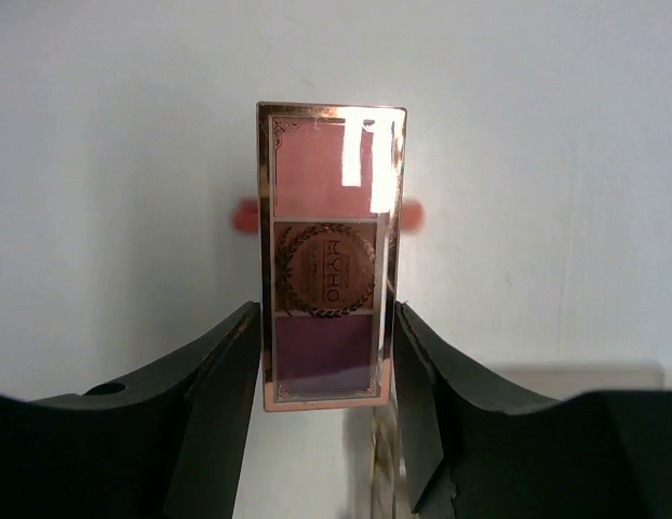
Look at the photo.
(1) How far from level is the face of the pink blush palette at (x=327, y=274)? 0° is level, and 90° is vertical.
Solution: 4 degrees
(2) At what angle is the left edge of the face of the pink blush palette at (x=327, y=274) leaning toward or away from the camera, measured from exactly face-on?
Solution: toward by 5 degrees
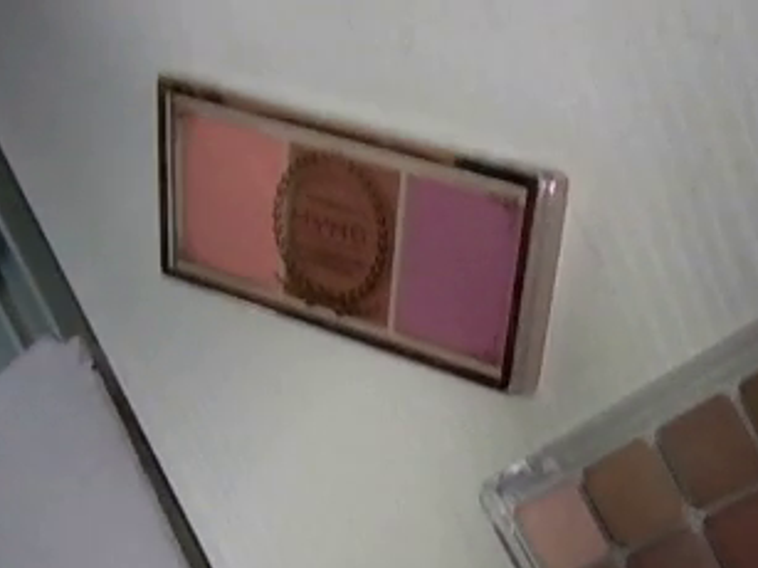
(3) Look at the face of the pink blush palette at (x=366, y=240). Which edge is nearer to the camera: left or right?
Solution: right
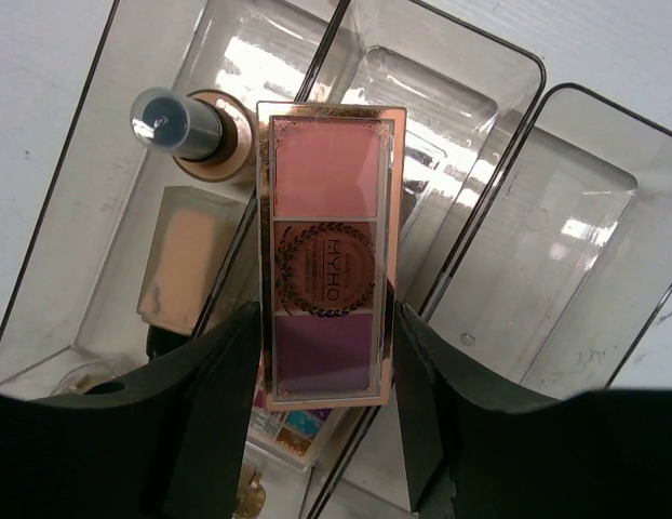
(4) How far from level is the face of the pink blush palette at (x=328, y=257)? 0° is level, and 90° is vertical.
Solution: 9 degrees
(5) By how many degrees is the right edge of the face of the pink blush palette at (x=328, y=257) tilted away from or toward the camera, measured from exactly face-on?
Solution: away by 2 degrees
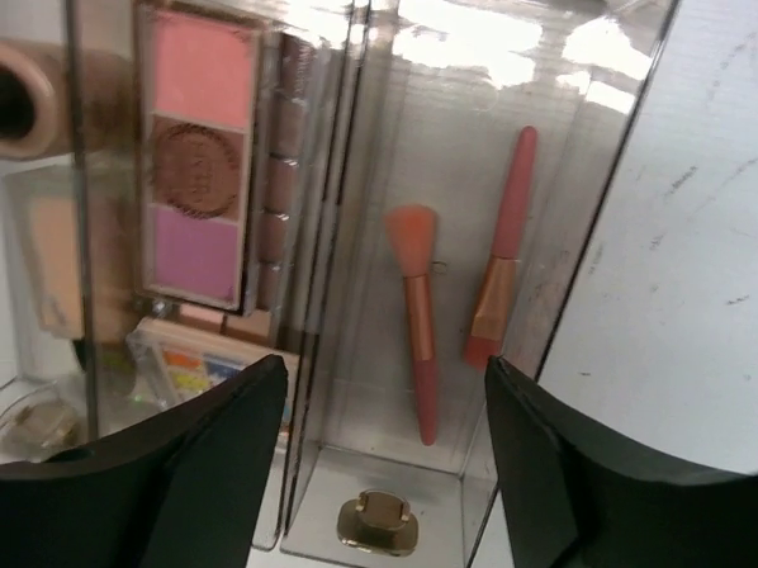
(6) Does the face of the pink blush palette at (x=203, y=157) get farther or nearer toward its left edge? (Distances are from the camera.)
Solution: farther
